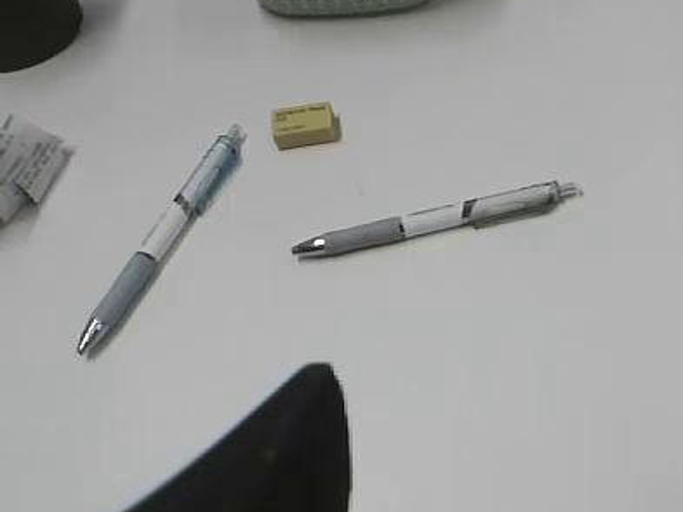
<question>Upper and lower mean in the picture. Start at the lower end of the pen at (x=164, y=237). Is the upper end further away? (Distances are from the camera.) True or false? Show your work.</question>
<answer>Ends: upper (x=242, y=128); lower (x=79, y=353)
Axis, lower to upper (right, down, forward): (0.40, -0.77, 0.50)
Result: True.</answer>
